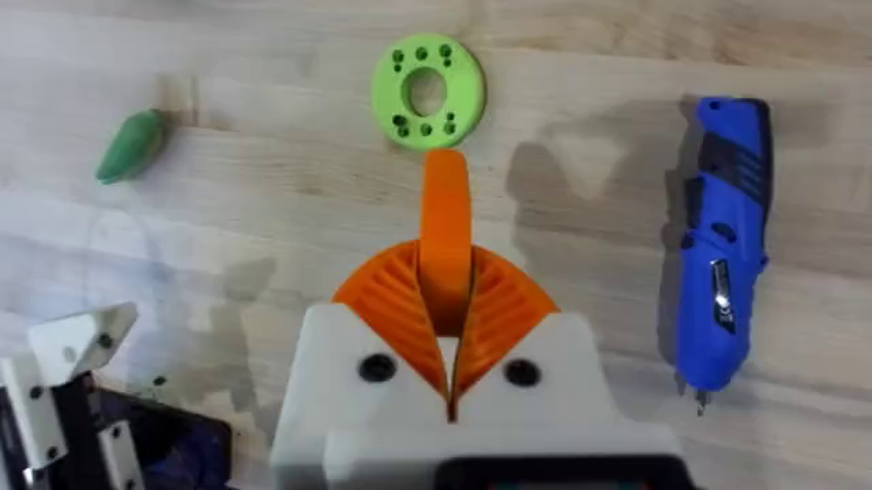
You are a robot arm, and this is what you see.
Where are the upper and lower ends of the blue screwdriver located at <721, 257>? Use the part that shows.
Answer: <742, 96> and <701, 415>
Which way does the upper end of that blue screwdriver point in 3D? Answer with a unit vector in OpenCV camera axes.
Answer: [0.06, -0.99, -0.13]
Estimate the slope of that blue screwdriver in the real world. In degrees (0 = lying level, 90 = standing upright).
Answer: 3 deg.
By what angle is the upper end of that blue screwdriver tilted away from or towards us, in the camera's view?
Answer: 6 deg towards.
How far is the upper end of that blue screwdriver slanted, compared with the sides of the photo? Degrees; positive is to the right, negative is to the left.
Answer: 7
